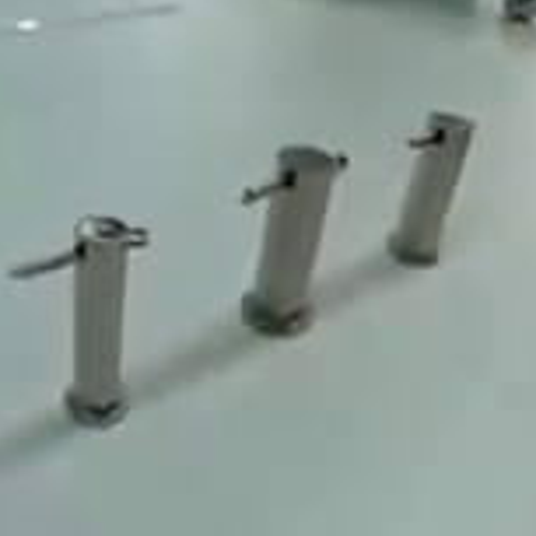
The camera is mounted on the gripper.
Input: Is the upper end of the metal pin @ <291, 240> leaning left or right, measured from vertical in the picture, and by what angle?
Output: 11 degrees right
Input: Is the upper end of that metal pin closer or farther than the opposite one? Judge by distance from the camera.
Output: Closer
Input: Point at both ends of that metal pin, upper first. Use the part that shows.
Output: <309, 146> and <272, 334>
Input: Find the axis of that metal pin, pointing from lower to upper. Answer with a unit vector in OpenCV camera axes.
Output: [0.15, -0.82, -0.55]
